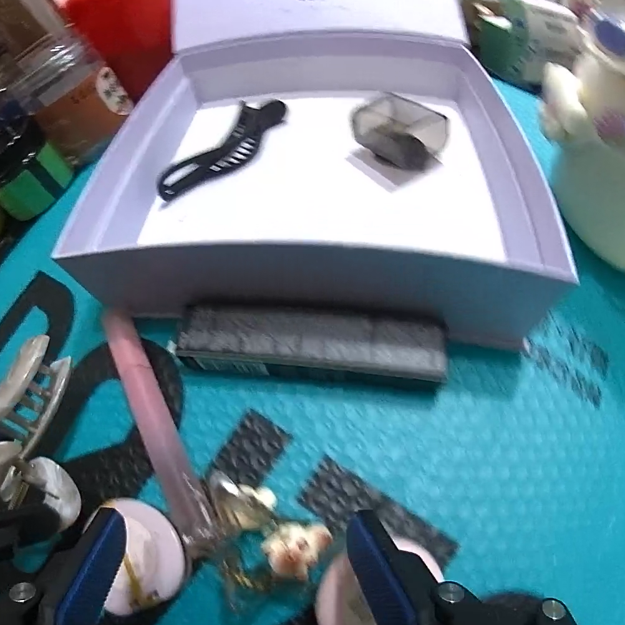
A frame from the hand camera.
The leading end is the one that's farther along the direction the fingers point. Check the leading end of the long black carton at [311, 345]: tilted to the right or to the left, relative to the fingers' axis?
left
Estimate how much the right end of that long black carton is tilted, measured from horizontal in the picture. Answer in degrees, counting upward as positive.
-5
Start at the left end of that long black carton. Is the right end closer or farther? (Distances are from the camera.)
closer
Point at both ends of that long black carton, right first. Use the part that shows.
[447, 360] and [173, 336]
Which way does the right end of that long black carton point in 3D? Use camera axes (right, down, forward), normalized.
(0.99, 0.06, -0.13)
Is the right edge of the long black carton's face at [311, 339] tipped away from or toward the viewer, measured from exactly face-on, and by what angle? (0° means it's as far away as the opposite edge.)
5 degrees toward
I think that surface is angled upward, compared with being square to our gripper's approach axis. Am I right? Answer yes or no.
yes
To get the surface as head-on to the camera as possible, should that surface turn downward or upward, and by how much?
turn it 24 degrees down
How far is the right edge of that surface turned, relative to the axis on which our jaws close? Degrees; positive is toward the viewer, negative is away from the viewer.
16
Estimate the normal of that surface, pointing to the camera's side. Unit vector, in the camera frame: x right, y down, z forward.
(-0.09, -0.47, -0.88)
